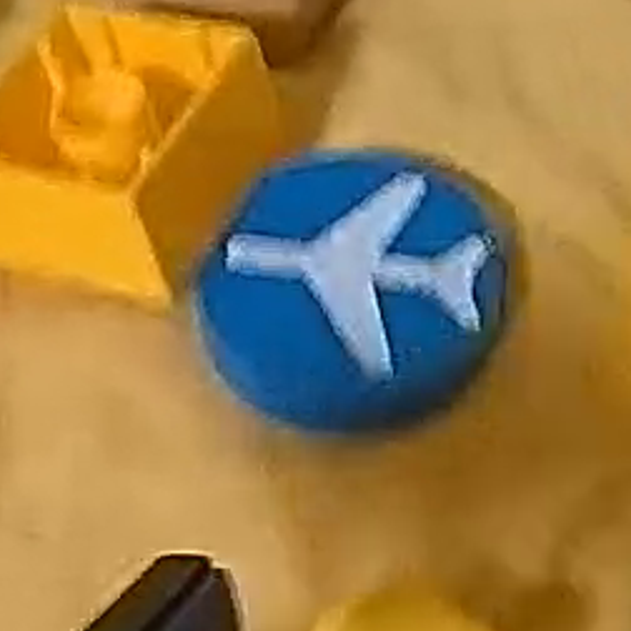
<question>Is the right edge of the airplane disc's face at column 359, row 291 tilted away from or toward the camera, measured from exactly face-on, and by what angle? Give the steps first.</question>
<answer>Normal (right, down, forward): [-0.02, -0.57, -0.82]
Result: 0°</answer>
